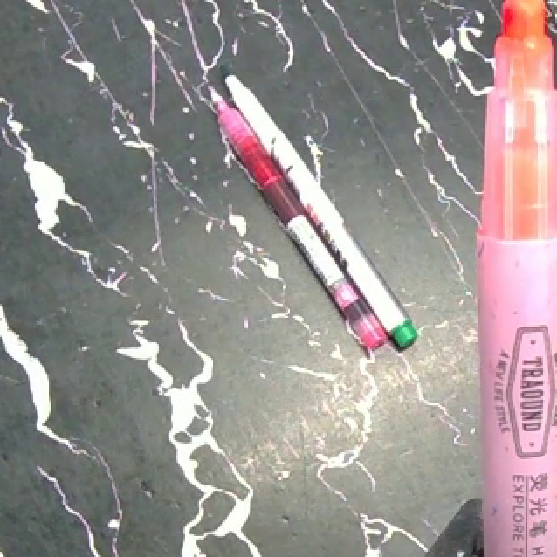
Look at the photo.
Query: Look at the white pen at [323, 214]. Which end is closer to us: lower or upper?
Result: lower
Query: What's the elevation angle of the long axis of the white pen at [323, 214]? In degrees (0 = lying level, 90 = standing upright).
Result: 1 deg
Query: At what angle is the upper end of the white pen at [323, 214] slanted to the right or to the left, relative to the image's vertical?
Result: 34 deg left
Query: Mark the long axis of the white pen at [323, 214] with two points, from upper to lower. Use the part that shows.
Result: [224, 65] and [410, 345]
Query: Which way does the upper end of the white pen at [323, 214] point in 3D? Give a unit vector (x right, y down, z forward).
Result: [-0.50, -0.80, 0.32]
